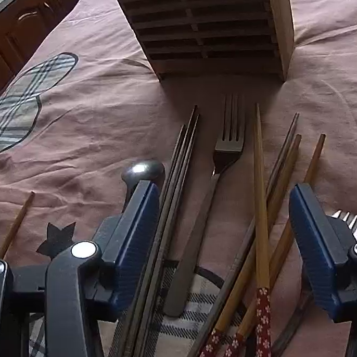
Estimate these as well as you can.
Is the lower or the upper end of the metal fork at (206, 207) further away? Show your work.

Ends: lower (167, 316); upper (244, 97)
Axis, upper to lower (right, down, forward): (-0.35, 0.84, -0.42)
Result: the upper end

